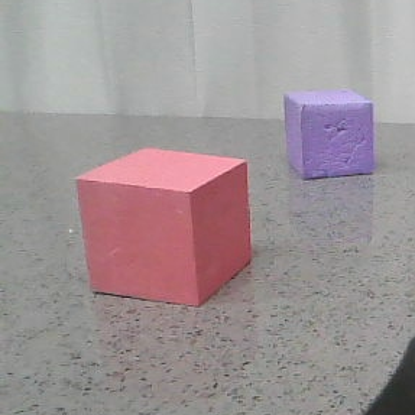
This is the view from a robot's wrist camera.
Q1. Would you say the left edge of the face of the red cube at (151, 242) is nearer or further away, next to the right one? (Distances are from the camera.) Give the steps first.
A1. Normal (right, down, forward): (-0.47, 0.33, -0.82)
Result: Further away

